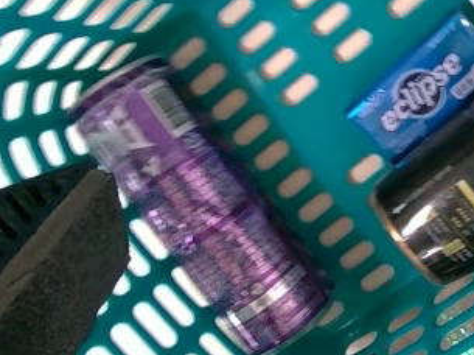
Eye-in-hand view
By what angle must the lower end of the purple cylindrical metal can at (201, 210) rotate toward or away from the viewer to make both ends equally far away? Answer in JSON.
{"turn": "toward", "degrees": 3}
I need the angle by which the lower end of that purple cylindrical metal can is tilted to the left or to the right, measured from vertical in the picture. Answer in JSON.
{"direction": "right", "degrees": 38}
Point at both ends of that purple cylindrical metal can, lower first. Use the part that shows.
(299, 335) and (101, 81)
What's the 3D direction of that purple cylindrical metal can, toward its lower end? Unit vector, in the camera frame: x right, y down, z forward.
(0.60, 0.80, 0.04)
